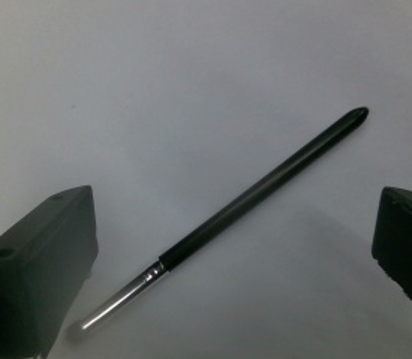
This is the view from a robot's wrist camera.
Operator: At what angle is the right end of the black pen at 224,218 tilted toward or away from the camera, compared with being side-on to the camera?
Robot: toward by 3 deg
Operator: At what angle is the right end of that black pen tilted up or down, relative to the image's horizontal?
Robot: up by 37 deg
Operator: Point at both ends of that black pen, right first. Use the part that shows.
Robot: 367,108 and 77,331
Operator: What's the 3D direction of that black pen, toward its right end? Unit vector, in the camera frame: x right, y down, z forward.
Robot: [0.79, -0.61, -0.02]
